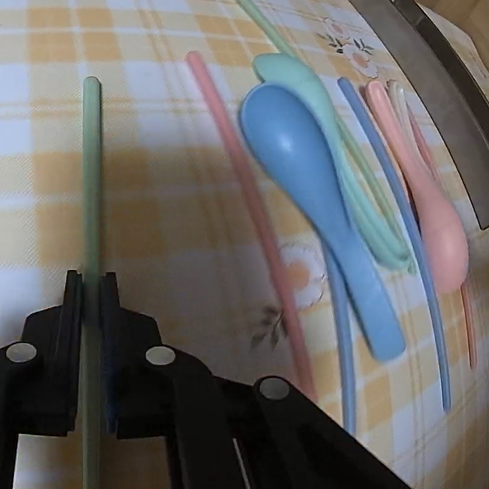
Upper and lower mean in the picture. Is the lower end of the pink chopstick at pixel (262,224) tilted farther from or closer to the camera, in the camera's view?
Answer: Closer.
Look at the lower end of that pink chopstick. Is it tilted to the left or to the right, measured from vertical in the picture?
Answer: Right.
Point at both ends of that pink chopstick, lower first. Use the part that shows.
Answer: (309,403) and (190,52)
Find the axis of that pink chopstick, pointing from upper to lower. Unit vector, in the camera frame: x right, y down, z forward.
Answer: (0.31, 0.93, -0.20)
